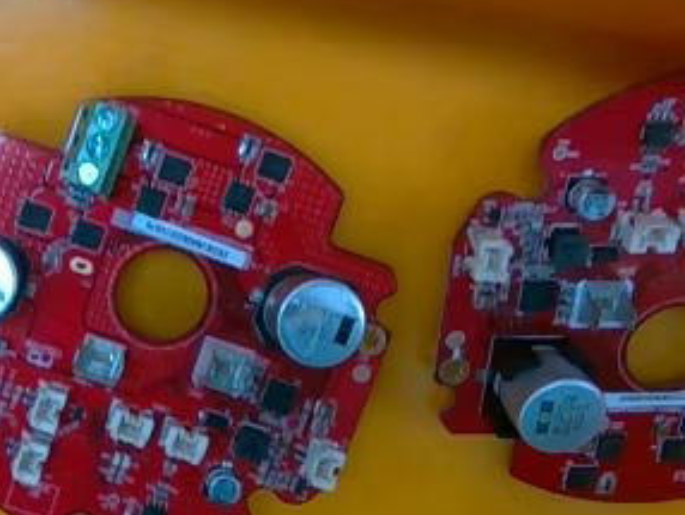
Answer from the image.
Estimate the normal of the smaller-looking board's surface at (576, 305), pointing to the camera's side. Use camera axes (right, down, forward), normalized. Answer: x=0.21, y=0.36, z=-0.91
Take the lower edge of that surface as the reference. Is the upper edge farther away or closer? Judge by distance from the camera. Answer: closer
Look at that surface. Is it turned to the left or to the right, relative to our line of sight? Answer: to the right
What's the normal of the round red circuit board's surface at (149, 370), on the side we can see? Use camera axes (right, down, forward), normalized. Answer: x=0.27, y=0.07, z=-0.96
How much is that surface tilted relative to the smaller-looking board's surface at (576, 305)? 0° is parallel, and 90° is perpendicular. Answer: 18 deg
